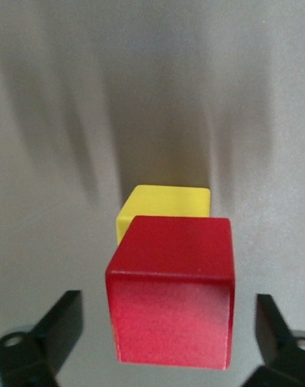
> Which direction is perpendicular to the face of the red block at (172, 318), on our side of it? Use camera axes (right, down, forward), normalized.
(-0.20, 0.36, -0.91)
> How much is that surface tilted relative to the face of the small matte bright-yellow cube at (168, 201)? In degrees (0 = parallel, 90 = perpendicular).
88°
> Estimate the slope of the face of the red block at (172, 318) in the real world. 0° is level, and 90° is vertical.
2°
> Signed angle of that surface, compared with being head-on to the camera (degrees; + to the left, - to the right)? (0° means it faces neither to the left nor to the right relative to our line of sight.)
10
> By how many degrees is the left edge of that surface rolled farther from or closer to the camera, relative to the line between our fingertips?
5° farther from the camera
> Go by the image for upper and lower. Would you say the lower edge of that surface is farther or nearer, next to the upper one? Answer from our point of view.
farther
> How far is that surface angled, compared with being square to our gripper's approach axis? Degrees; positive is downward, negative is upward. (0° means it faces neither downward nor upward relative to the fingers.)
17
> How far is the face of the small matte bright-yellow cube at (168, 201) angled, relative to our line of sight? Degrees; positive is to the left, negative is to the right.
-5
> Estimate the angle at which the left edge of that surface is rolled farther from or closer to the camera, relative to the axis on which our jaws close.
5° closer to the camera
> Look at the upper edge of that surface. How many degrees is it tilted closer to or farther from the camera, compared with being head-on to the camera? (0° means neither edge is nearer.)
65° farther from the camera
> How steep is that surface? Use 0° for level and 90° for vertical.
90°
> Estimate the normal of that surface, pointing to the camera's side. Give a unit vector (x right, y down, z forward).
(0.02, -0.92, -0.40)
